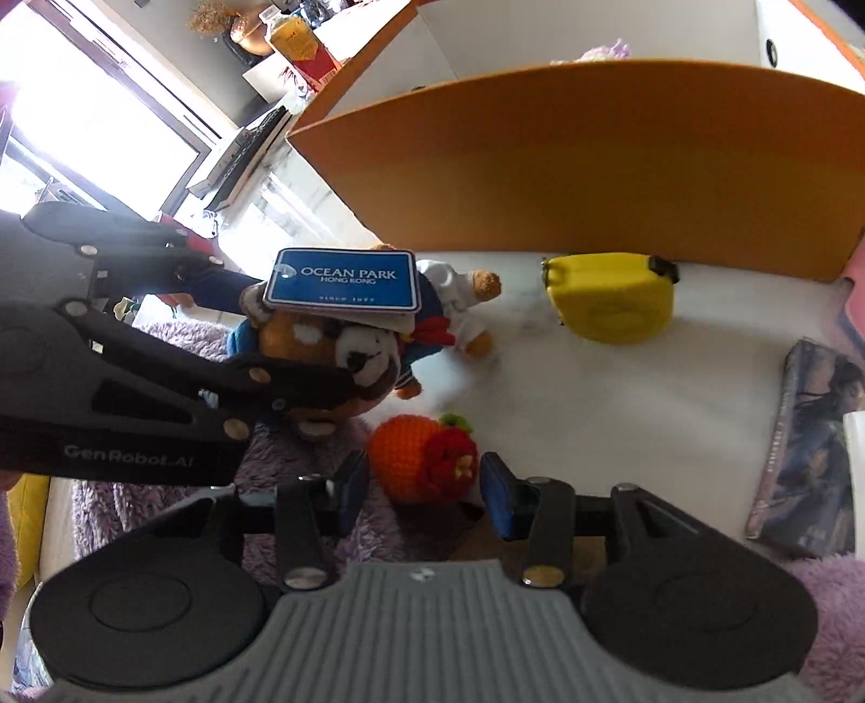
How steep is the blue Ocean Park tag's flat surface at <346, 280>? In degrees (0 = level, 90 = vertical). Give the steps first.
Normal (right, down, forward): (0.19, -0.46, -0.86)
Up: (-0.43, -0.42, -0.80)
Result: 37°

